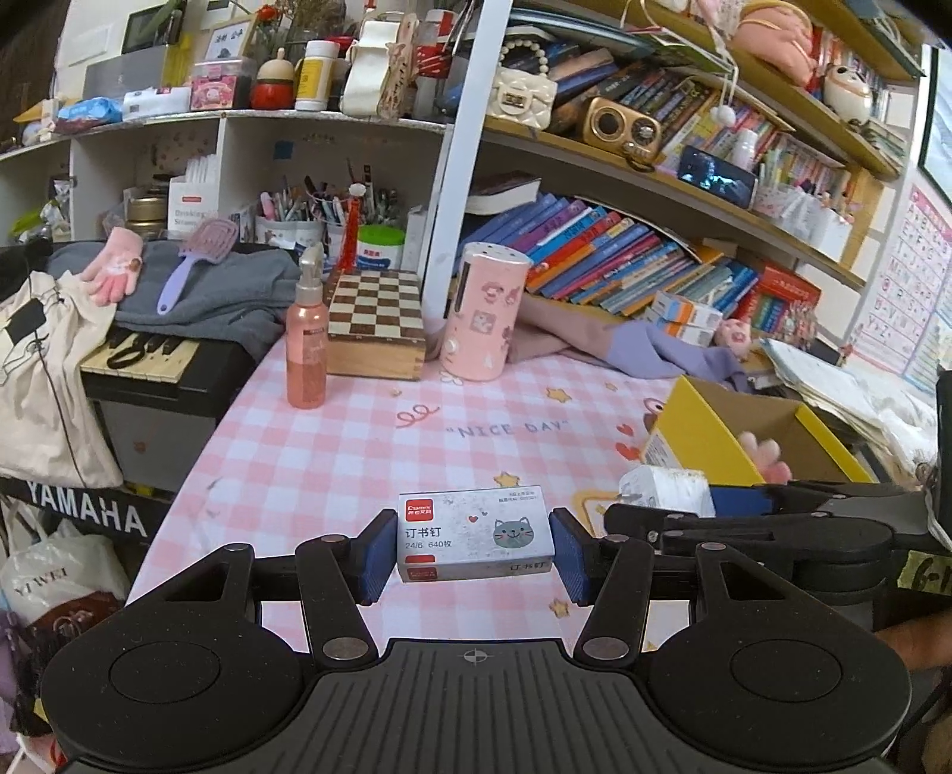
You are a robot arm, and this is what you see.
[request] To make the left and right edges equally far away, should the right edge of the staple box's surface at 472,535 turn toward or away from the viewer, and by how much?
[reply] turn it 2° toward the viewer
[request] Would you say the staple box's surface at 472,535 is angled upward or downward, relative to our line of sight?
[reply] upward
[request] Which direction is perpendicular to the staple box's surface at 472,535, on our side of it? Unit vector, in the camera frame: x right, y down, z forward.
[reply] [0.03, -0.78, -0.62]
